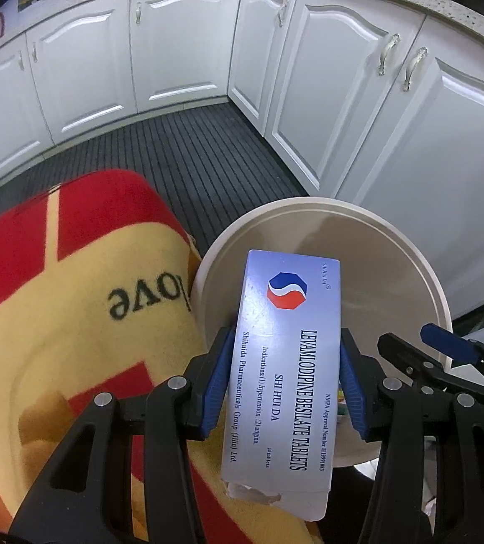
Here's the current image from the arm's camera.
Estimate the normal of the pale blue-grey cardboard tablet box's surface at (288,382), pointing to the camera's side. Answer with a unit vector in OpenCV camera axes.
x=-0.11, y=-0.45, z=-0.89
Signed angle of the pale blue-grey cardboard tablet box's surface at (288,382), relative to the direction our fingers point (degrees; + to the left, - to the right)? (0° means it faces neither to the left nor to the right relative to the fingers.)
-2
